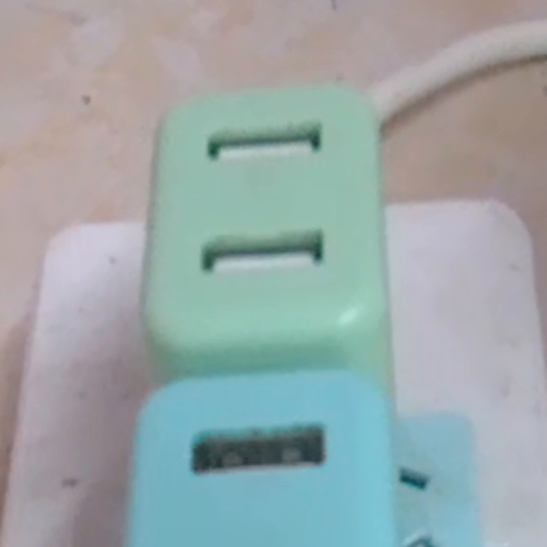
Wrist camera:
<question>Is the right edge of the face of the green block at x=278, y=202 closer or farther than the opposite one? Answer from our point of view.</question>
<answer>closer</answer>
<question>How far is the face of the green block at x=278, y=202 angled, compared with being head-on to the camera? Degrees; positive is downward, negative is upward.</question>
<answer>-54</answer>
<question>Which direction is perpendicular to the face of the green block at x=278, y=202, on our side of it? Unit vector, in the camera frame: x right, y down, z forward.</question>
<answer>(-0.11, -0.78, -0.61)</answer>
